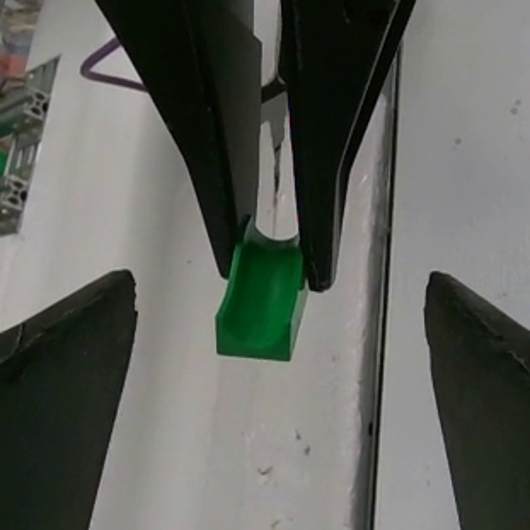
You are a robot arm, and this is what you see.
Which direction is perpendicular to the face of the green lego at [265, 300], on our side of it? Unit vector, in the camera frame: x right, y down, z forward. x=0.10, y=-0.49, z=-0.87
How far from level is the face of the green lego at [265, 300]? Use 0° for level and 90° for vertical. 50 deg
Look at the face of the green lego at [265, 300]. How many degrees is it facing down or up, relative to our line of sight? 26 deg up
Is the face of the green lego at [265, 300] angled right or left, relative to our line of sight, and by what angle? 7 deg right
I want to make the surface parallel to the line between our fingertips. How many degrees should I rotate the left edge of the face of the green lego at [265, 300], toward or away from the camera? turn it 9 deg away from the camera
